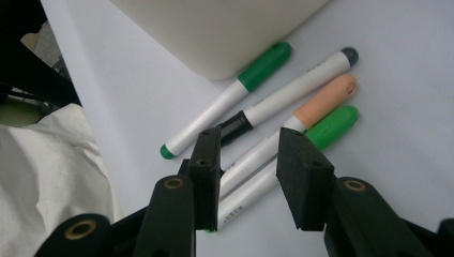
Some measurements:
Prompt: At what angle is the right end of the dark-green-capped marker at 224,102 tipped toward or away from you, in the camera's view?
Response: toward me by 5 degrees

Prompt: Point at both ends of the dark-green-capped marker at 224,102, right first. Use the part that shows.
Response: 289,45 and 163,156

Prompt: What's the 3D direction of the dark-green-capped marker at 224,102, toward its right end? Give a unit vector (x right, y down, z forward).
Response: [0.75, -0.65, -0.14]

